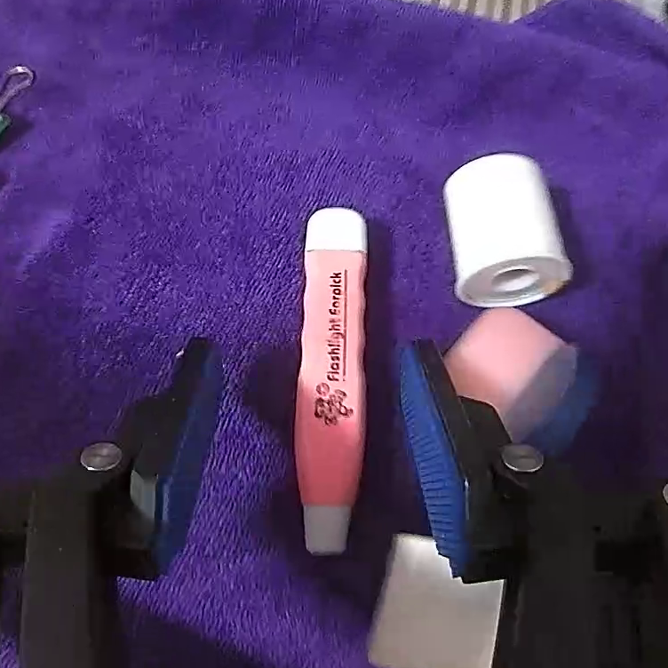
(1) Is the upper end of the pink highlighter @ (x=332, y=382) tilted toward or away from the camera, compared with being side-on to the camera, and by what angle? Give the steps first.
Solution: Ends: upper (x=339, y=208); lower (x=322, y=555)
Axis, lower to upper (right, down, forward): [0.04, -0.94, 0.33]
Result: Away from the camera by 16°
